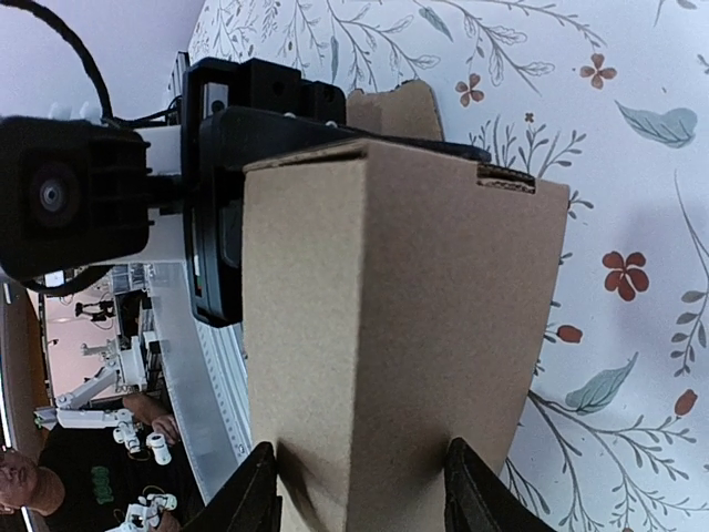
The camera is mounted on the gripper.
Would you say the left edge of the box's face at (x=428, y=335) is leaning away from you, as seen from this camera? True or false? False.
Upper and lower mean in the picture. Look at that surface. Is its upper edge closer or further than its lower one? Closer.
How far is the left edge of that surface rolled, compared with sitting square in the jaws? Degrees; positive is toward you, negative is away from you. 39
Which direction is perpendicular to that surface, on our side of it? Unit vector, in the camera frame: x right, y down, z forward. (0.62, 0.19, -0.76)
